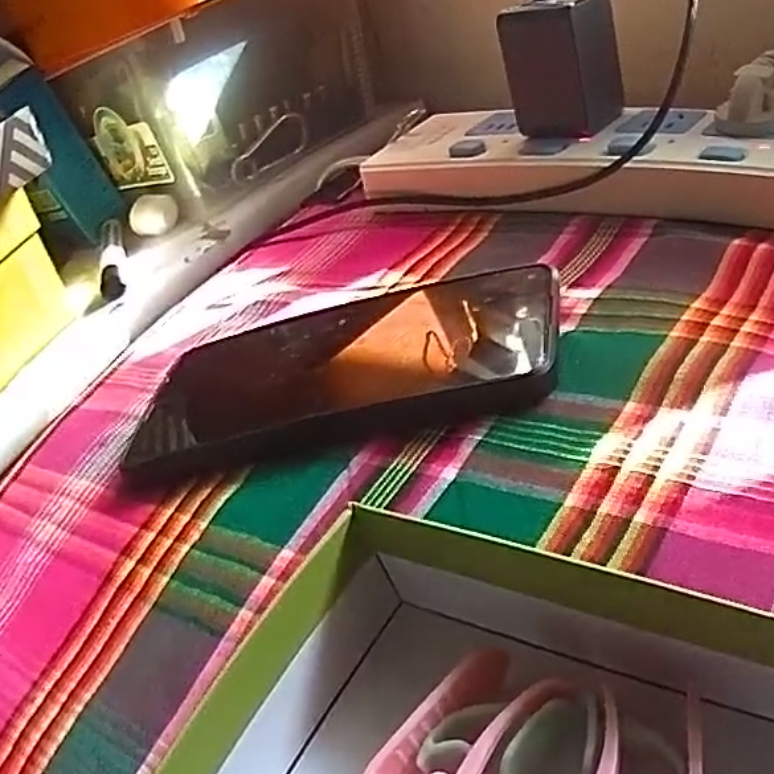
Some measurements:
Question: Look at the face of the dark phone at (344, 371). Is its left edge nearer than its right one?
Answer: No.

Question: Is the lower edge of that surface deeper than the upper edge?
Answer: No.

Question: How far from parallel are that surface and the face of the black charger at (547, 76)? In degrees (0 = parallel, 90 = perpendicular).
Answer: 89°.

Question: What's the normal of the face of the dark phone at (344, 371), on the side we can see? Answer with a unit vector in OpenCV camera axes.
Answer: (-0.33, -0.78, -0.54)

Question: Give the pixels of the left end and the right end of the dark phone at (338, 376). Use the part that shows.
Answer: (114, 442) and (567, 327)

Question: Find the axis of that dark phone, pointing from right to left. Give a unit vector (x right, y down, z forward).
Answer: (-0.94, 0.20, 0.29)

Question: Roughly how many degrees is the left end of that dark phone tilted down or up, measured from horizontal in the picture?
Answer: Down by 14°.

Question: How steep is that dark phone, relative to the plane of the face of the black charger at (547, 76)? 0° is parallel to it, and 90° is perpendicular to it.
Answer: 25°.

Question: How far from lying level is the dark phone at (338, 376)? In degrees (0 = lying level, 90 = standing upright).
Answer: 0°.

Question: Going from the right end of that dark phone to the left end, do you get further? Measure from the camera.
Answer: Yes.

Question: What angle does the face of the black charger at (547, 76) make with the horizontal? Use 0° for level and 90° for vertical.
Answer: 89°.

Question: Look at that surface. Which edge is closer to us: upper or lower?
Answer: The upper edge.

